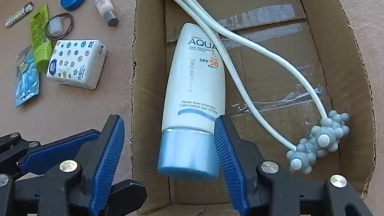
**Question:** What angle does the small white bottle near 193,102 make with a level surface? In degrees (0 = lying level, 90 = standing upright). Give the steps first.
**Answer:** Ends: upper 198,23; lower 186,179
Axis, lower to upper (right, down, forward): (0.08, -0.92, 0.38)
Up: (-0.25, -0.22, -0.94)
Result: 10 deg

